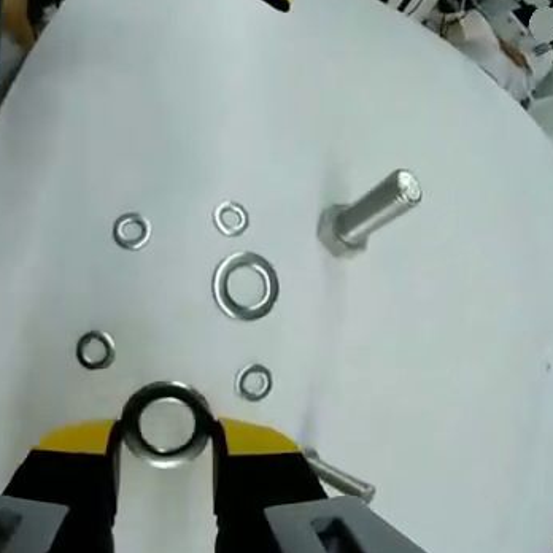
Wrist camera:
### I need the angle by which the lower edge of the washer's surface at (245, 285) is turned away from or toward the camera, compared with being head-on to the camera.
Toward by 12 deg.

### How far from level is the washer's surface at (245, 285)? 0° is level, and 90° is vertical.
0 deg.

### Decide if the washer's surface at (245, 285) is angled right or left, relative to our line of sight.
Right.

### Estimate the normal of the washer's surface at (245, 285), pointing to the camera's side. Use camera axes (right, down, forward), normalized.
x=0.38, y=-0.22, z=-0.90

